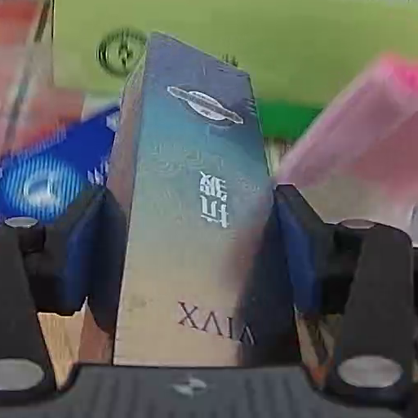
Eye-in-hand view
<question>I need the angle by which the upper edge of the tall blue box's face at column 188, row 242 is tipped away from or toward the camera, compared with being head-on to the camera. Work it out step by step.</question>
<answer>Normal (right, down, forward): x=0.39, y=-0.66, z=-0.64
Result: away by 42 degrees</answer>
